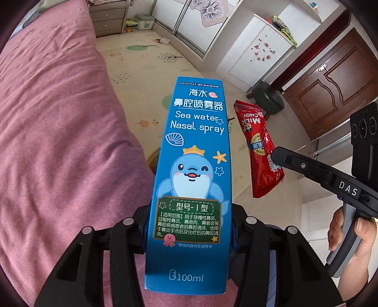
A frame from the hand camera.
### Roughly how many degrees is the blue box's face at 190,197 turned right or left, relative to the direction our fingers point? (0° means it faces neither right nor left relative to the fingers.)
1° right.

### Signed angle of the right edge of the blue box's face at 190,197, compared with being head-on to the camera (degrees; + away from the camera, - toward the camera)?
2

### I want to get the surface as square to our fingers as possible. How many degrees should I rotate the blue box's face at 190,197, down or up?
Turn it 43° down.

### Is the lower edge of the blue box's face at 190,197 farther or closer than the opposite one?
Closer.

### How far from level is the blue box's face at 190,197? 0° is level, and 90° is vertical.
22°.

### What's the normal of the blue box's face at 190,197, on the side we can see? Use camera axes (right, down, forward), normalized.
[0.02, -0.49, -0.87]

